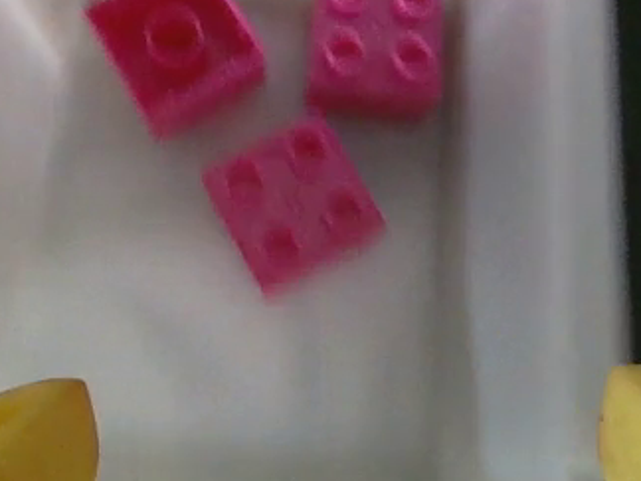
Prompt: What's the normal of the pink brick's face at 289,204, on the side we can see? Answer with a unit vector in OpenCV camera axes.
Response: [0.07, -0.11, -0.99]

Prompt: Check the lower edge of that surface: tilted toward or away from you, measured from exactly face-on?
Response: Toward.

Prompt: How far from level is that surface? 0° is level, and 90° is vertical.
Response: 2 deg.

